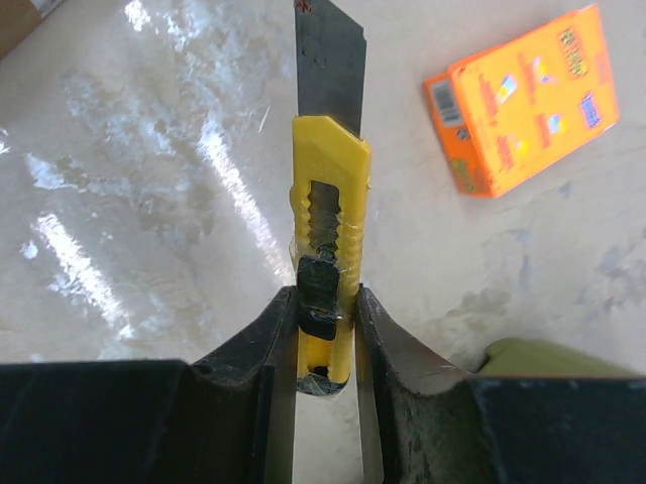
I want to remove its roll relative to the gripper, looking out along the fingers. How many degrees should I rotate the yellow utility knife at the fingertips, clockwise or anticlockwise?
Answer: Turn it 1 deg anticlockwise.
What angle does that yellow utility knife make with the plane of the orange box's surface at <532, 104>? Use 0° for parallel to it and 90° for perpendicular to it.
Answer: 23 deg.
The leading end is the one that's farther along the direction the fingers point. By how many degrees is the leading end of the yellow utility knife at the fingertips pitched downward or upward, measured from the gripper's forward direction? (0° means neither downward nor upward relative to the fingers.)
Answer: 74 deg upward.
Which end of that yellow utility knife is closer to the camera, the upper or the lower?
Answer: The upper end.
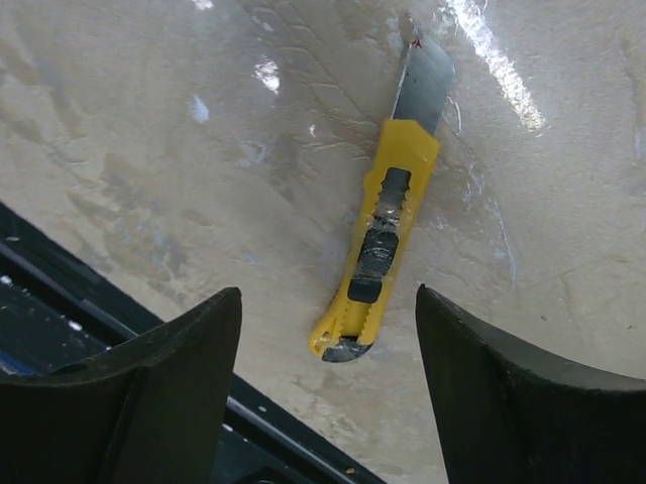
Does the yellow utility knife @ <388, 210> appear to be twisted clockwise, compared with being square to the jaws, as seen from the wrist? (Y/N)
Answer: Y
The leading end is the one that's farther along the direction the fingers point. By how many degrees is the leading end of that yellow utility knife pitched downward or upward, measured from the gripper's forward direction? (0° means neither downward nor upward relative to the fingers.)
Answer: 70 deg upward.
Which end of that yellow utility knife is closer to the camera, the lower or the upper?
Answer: The upper end.
